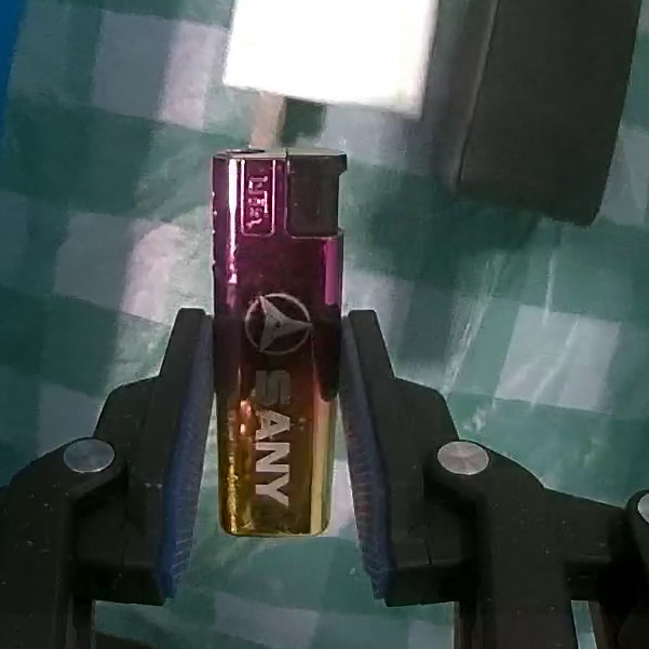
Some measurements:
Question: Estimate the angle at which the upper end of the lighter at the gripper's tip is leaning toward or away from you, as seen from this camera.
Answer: 16 degrees toward me

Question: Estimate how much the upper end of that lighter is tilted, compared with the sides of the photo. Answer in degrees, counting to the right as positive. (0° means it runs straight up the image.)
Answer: 1

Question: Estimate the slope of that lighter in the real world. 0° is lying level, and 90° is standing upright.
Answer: 3 degrees

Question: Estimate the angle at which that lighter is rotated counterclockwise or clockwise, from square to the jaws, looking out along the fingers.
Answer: 1 degree clockwise

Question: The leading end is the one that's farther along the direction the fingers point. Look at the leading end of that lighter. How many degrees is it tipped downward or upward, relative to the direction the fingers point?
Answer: 75 degrees upward

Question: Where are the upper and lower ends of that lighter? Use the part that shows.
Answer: (279, 150) and (273, 535)

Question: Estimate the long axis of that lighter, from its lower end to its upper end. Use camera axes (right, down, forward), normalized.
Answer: (0.02, -0.97, -0.23)

